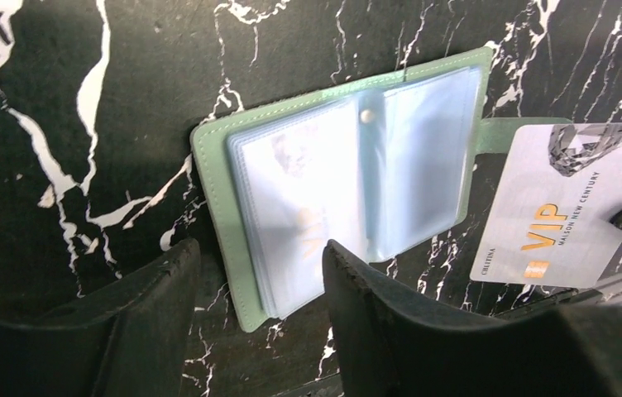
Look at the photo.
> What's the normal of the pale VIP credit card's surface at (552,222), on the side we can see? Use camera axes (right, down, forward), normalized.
(-0.10, 0.55, -0.83)
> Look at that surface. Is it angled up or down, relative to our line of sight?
down
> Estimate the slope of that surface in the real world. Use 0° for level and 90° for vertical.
40°
